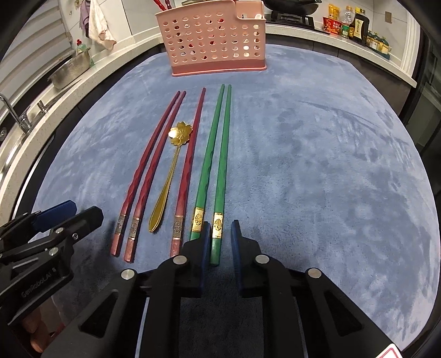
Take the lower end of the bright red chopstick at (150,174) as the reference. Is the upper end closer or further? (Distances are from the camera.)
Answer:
Further.
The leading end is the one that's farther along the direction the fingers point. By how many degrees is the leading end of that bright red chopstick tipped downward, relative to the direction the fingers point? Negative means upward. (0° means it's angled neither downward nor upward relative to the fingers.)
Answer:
-46
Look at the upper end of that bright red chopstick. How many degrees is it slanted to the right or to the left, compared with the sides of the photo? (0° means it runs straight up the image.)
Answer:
18° right.
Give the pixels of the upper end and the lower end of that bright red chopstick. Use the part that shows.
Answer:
(185,91) and (128,262)
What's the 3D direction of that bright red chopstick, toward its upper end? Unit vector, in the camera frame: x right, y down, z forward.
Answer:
[0.09, -0.85, 0.52]
